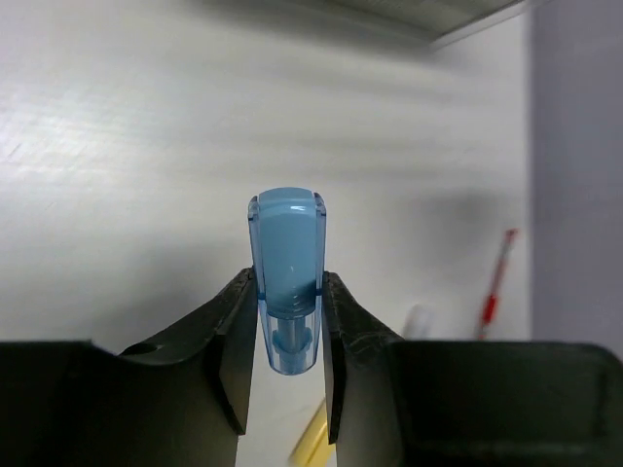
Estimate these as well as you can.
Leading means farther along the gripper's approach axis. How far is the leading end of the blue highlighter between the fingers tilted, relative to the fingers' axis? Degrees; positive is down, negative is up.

-70

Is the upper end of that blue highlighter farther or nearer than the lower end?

nearer

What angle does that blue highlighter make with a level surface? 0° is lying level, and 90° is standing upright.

22 degrees

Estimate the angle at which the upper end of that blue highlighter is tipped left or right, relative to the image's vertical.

left by 3 degrees

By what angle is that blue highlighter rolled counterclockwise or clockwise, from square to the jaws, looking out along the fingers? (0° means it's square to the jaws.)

counterclockwise by 1 degree

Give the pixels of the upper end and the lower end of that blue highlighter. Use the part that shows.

(285, 187) and (293, 375)

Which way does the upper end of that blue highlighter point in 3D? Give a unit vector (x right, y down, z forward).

(-0.01, -0.87, -0.50)

